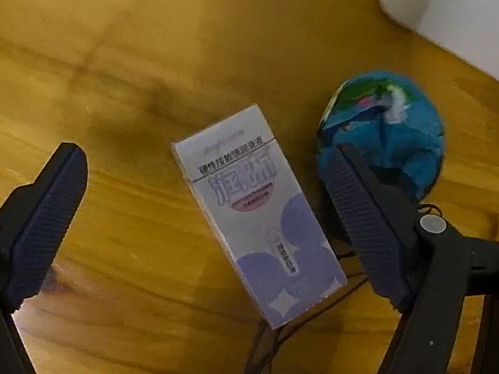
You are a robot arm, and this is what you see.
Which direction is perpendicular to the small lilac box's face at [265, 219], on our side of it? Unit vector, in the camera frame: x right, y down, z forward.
(0.22, 0.05, -0.97)
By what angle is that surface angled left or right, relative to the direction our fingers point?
Right by 6°.
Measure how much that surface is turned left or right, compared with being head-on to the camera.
Right by 16°.
